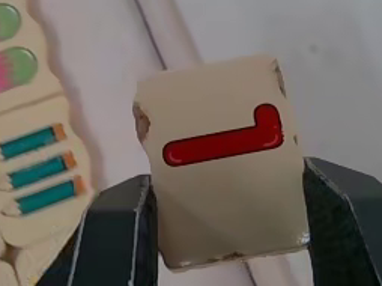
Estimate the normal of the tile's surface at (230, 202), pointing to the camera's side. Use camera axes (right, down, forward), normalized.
x=-0.03, y=-0.02, z=-1.00

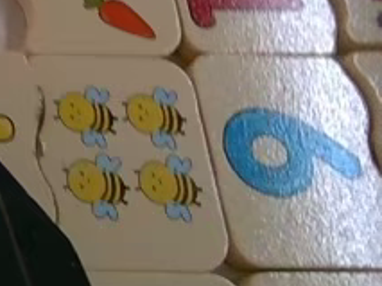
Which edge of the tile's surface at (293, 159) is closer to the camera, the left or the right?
the left edge

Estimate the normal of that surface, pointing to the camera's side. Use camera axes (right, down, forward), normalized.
x=0.41, y=-0.33, z=-0.85

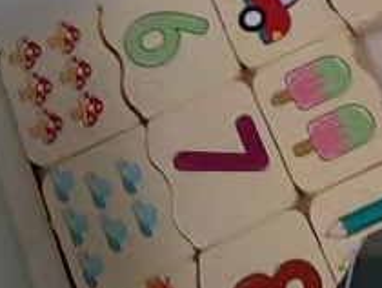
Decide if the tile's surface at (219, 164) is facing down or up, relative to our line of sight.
up

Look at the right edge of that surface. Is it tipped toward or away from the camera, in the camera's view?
toward the camera

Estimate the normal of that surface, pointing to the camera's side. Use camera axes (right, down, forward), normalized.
x=-0.39, y=-0.29, z=-0.88

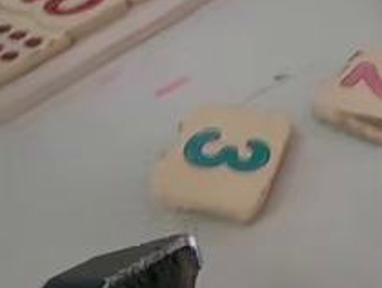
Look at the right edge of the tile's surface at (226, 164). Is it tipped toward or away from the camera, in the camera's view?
toward the camera

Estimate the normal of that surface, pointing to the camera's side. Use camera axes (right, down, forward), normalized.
x=-0.14, y=-0.76, z=-0.63

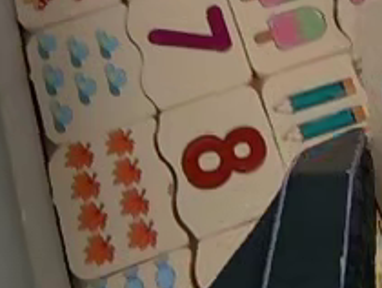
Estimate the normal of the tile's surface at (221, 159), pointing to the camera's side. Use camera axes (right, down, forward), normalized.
x=-0.23, y=-0.33, z=-0.92

